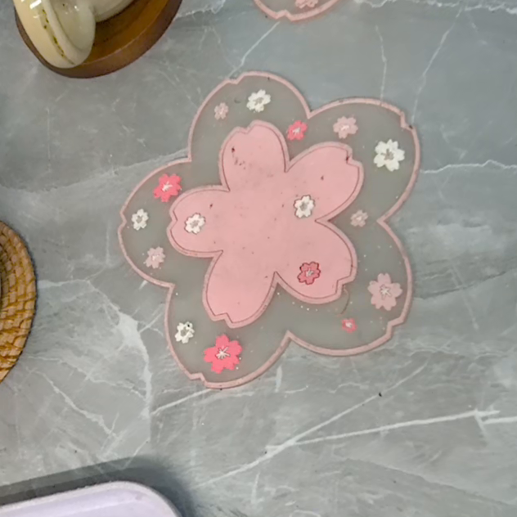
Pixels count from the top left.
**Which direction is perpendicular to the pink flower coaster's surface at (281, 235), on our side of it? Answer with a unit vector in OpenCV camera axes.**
(-0.26, -0.34, -0.91)

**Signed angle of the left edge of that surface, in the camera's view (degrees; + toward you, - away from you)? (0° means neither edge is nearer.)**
-14

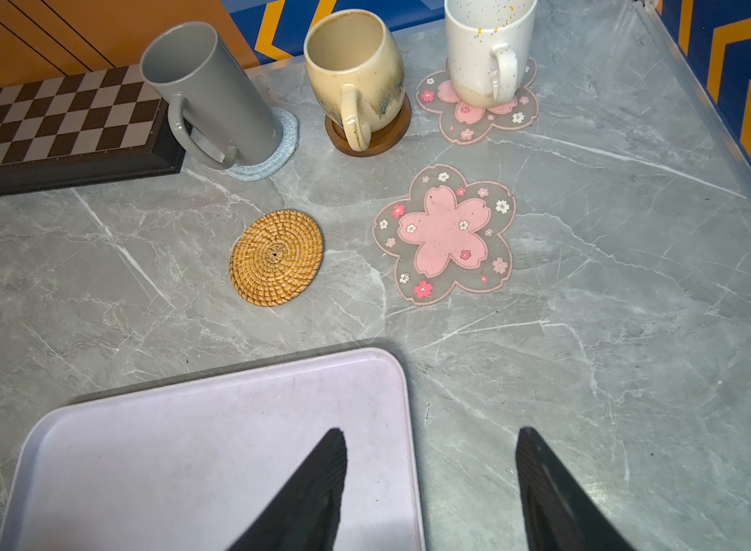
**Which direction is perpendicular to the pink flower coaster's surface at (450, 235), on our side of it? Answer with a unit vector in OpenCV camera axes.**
(-0.29, -0.33, -0.90)

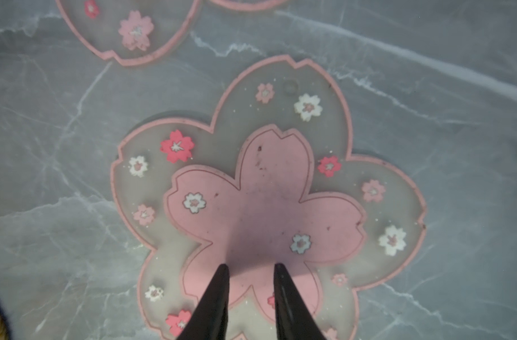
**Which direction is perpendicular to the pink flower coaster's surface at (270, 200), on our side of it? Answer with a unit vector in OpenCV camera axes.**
(0.01, 0.18, -0.98)

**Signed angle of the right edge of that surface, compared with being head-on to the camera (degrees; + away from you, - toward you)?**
4

